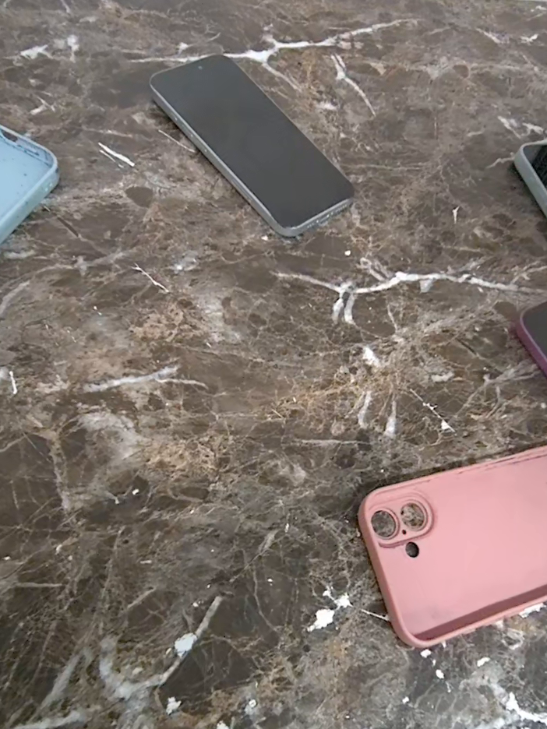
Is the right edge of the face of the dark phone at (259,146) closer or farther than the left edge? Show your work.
Normal (right, down, forward): [0.17, -0.55, -0.82]
Result: farther
